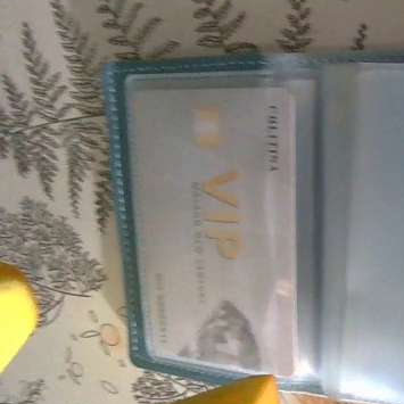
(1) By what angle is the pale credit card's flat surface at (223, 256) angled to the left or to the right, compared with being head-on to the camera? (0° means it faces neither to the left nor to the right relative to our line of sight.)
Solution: 38° left
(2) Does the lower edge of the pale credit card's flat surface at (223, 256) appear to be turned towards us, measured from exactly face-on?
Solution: no
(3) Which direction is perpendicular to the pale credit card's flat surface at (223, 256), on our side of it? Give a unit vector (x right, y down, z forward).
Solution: [-0.63, 0.13, -0.76]
